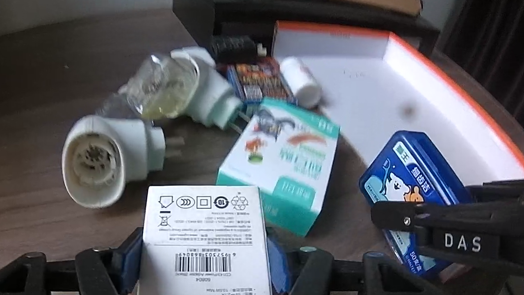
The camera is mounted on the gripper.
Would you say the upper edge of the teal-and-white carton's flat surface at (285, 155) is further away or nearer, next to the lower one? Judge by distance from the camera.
Further away.
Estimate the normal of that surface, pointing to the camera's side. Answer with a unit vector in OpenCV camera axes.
(0.21, -0.72, -0.67)
